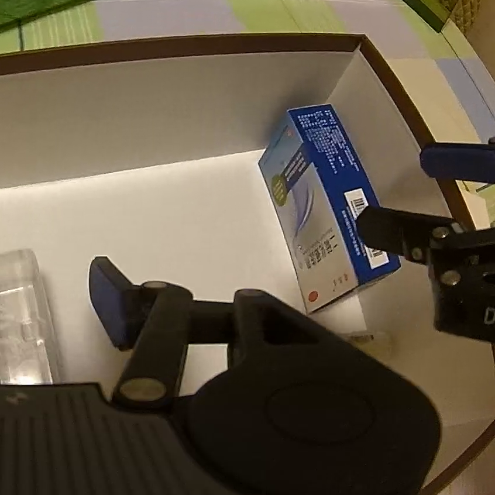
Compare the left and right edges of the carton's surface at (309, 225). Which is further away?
The left edge
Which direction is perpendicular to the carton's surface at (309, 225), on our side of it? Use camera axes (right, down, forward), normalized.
(-0.87, 0.18, -0.46)
